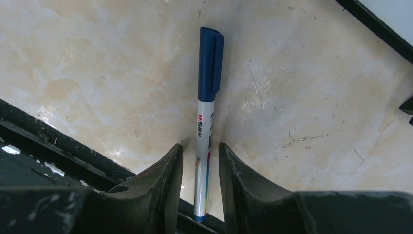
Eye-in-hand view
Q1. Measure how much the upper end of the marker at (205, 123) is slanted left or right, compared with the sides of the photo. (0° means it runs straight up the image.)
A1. 4° right

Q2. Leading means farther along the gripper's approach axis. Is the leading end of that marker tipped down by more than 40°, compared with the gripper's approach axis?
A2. no

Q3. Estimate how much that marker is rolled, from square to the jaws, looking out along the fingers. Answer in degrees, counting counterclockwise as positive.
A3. -4

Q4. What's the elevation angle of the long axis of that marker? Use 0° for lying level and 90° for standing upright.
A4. 0°

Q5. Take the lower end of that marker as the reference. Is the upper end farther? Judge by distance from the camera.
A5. no

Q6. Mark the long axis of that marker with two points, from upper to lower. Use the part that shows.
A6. (212, 28) and (198, 221)

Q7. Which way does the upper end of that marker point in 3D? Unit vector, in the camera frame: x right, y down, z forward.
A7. x=0.07, y=-0.93, z=-0.37

